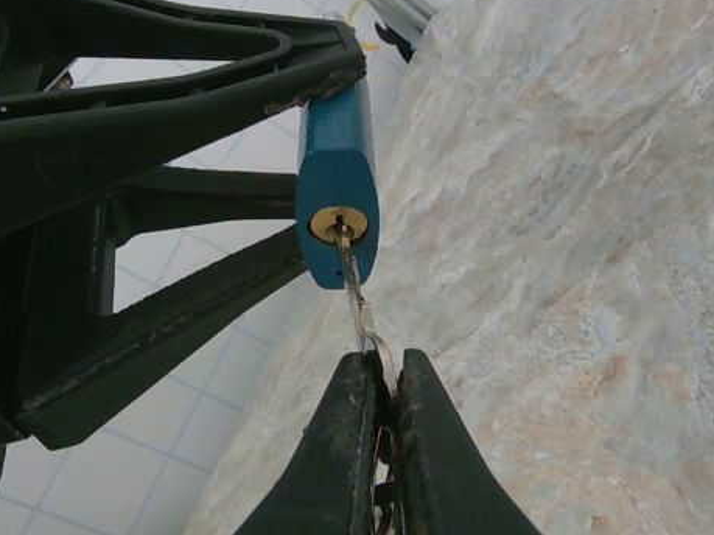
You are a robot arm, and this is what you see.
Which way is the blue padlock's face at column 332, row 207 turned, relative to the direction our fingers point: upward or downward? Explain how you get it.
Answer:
Normal (right, down, forward): [0.01, 0.77, -0.63]
Fingers: [0.04, -0.58, 0.81]
Result: Down
